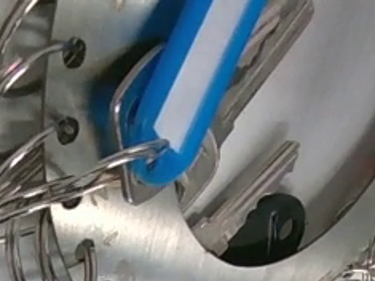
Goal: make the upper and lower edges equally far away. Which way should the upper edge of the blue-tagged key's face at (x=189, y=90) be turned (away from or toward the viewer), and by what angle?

turn it away from the viewer by 8°

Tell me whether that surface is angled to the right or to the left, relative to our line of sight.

to the right

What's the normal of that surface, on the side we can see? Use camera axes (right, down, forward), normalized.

x=0.55, y=0.17, z=-0.82

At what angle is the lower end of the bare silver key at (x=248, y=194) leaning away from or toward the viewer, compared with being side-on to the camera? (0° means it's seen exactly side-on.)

toward the viewer by 25°

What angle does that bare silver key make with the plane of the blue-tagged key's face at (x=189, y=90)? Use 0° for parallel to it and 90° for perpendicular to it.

4°

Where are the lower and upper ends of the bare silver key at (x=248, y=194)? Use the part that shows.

(x=201, y=243) and (x=297, y=142)

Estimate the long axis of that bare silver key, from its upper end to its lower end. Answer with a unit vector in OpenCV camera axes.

x=-0.66, y=0.63, z=-0.41

